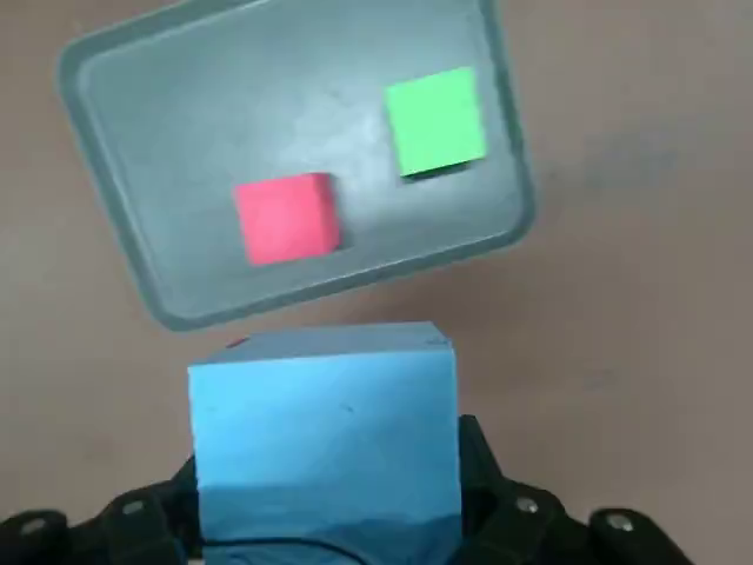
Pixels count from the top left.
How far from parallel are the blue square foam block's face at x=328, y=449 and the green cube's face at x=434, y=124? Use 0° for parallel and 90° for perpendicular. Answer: 13°
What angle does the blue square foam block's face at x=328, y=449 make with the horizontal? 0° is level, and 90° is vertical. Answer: 13°
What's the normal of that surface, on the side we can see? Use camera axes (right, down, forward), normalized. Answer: [-0.01, -0.01, -1.00]
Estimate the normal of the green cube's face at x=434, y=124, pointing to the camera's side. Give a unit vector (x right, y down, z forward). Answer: [-0.04, 0.21, -0.98]
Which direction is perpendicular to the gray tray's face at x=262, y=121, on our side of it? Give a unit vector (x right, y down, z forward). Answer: [-0.04, 0.22, -0.97]
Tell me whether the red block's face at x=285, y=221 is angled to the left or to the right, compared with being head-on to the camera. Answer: left
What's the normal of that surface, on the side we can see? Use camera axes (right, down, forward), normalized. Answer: [-0.07, 0.22, -0.97]
